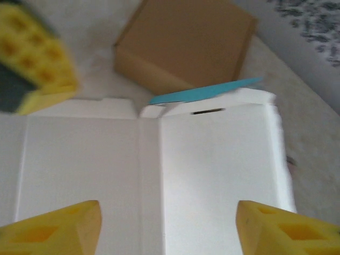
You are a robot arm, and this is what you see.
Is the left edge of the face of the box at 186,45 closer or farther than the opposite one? Closer.
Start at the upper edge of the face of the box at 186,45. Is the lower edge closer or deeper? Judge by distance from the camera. Closer.
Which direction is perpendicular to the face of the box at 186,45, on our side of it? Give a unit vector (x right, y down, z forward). x=0.26, y=-0.25, z=-0.93
